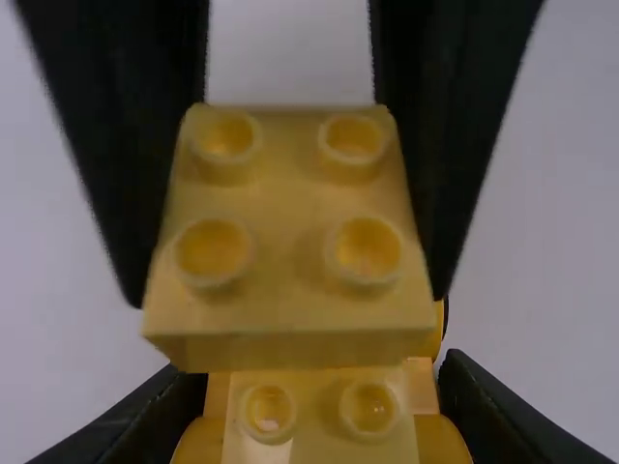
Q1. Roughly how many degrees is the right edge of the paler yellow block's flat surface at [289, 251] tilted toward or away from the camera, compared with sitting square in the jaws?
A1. Away by 3°.

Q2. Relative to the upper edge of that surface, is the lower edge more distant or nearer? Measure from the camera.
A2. Nearer.

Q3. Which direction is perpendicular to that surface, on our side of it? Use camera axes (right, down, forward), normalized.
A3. [0.02, -0.40, -0.92]

